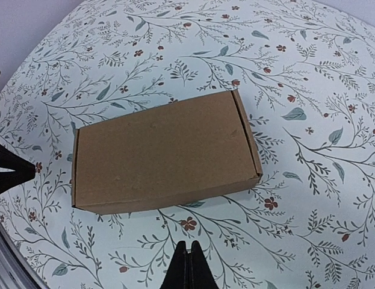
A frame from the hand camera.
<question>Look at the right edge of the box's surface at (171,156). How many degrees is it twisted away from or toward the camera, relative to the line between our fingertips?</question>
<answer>Toward the camera by 8°</answer>
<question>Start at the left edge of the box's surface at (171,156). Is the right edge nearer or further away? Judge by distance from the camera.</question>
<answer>Nearer</answer>
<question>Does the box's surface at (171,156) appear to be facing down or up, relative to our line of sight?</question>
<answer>Up</answer>
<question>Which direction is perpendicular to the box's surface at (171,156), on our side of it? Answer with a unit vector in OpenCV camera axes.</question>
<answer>(-0.15, -0.38, -0.91)</answer>
